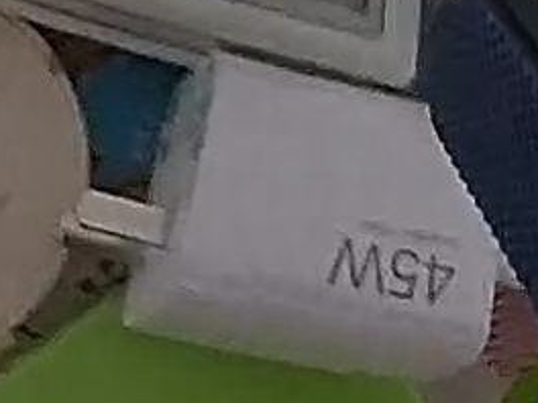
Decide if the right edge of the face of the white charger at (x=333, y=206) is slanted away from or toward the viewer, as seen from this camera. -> Away.
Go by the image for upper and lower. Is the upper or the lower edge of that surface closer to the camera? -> Lower.
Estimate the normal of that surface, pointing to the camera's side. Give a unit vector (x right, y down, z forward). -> x=0.35, y=-0.24, z=-0.90
